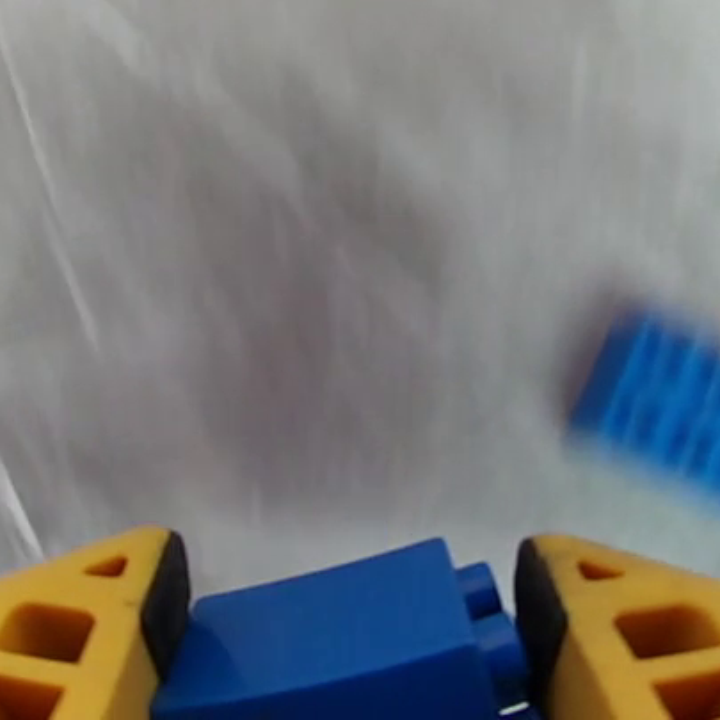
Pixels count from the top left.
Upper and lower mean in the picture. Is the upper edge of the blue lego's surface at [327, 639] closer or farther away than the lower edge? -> Farther away.
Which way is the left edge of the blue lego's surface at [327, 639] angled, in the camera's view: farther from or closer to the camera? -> Farther from the camera.
